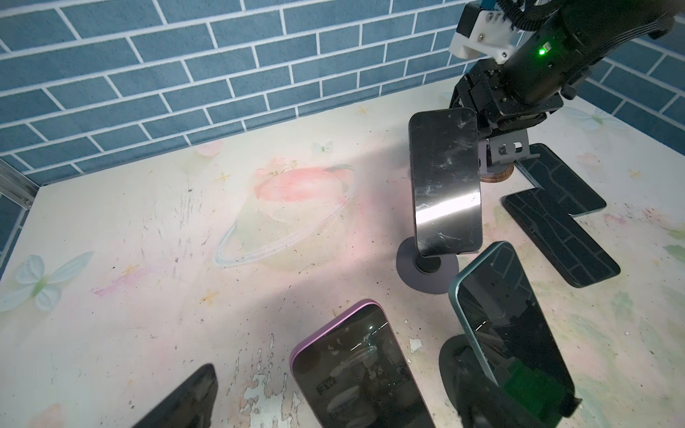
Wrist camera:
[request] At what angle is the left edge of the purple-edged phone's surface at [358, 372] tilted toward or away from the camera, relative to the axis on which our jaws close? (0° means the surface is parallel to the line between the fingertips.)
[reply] 16° toward
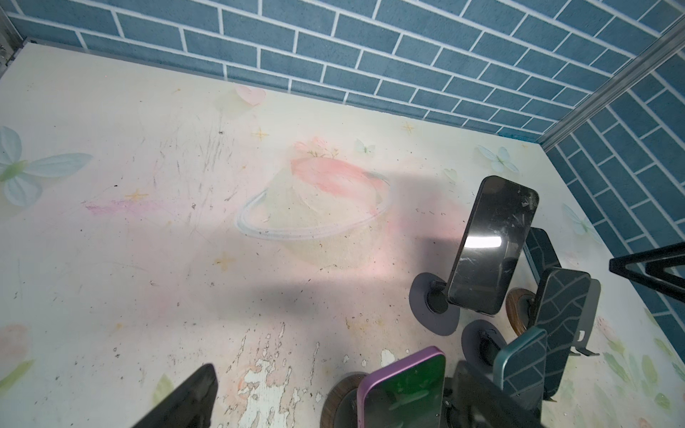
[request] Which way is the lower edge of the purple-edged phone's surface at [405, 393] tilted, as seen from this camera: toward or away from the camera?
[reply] away
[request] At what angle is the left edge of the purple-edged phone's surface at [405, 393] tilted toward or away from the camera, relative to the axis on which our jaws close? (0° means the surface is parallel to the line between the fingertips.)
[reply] 22° toward
